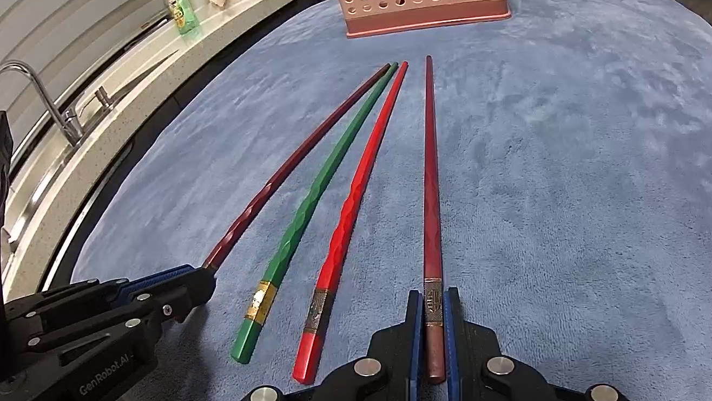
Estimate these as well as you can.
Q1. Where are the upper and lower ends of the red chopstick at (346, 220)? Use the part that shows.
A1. (406, 62) and (301, 383)

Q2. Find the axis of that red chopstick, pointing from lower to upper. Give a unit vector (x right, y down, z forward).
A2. [0.25, -0.75, 0.61]

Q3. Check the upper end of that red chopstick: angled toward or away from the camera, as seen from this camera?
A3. Away from the camera.

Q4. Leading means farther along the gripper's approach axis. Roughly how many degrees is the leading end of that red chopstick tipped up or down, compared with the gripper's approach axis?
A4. Up by 38 degrees.

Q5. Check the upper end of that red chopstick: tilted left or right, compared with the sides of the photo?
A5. Right.

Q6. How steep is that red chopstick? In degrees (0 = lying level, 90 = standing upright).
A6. 1 degree.

